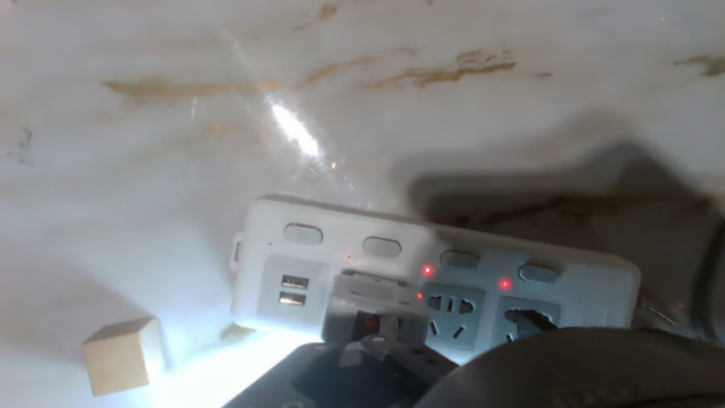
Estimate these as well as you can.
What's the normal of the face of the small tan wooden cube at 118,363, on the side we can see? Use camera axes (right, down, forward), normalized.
(0.06, 0.05, -1.00)
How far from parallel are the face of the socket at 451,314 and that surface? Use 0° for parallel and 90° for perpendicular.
3°
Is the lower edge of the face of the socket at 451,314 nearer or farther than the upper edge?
farther
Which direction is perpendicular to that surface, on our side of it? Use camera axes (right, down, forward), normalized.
(0.03, 0.11, -0.99)
